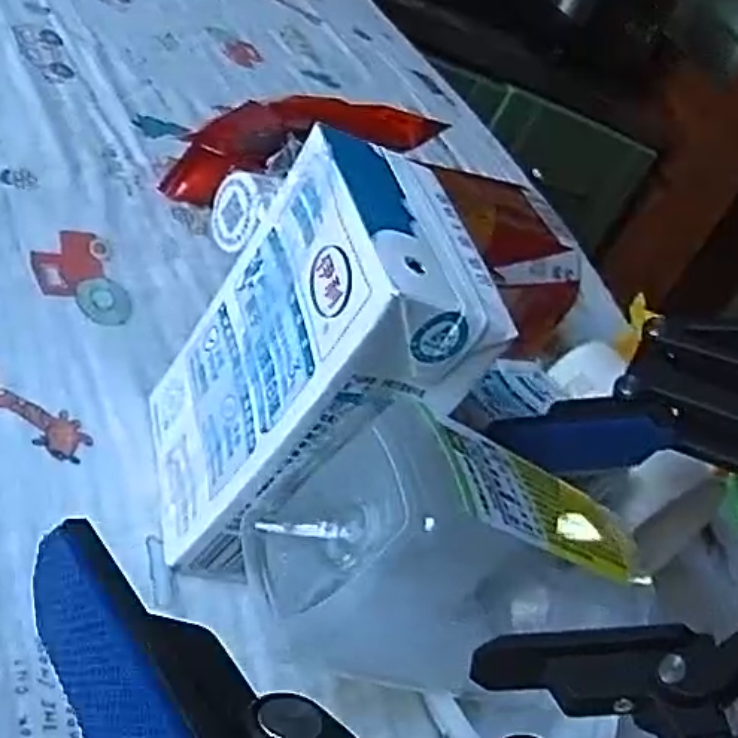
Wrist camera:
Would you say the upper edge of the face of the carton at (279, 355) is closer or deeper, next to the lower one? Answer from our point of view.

Deeper.

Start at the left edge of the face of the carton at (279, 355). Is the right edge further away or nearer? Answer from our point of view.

Nearer.

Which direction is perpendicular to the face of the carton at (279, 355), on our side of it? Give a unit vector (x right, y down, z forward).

[-0.77, -0.18, -0.61]

